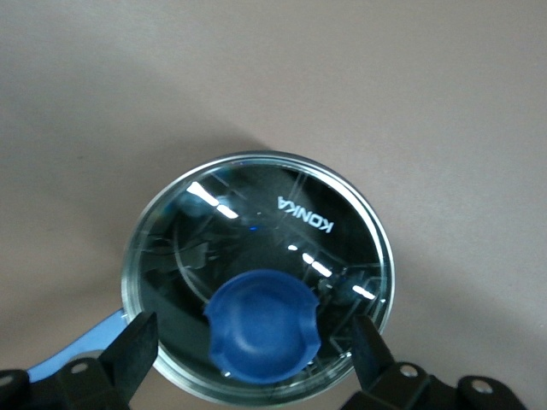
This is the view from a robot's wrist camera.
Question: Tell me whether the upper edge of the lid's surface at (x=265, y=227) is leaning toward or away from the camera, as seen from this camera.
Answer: Toward.

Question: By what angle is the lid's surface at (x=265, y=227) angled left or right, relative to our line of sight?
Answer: Left by 1 degree.

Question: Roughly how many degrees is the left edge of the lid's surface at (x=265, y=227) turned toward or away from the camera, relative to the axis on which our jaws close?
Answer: Toward by 1 degree.

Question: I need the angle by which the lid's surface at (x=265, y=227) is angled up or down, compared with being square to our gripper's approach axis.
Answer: Down by 1 degree.

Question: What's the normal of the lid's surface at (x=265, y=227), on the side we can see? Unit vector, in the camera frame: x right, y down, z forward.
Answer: [0.00, 0.09, -1.00]

